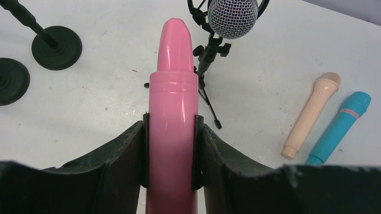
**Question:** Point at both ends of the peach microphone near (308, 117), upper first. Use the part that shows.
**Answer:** (332, 72) and (286, 158)

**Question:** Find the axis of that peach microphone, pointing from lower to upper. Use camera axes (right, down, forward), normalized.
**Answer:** x=0.55, y=-0.82, z=0.18

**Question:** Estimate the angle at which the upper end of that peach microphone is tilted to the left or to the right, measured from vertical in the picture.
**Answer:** 28° to the right

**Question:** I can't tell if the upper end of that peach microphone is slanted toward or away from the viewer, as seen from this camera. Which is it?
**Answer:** away from the viewer

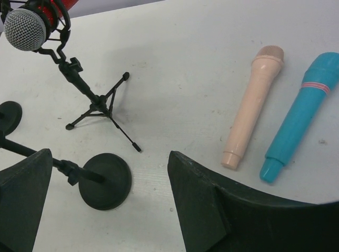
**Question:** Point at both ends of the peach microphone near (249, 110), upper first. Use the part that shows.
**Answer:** (274, 45) and (227, 168)

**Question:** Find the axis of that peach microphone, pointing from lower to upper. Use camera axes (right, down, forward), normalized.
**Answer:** x=0.38, y=-0.90, z=0.22

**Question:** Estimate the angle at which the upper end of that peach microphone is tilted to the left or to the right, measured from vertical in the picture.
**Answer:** 21° to the right

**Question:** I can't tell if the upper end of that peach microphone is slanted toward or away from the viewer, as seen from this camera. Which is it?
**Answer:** away from the viewer

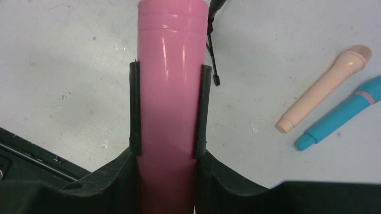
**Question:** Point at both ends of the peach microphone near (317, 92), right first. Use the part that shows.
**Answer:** (365, 45) and (279, 130)

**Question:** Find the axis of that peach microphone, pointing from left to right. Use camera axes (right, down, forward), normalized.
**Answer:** x=0.70, y=-0.71, z=0.05

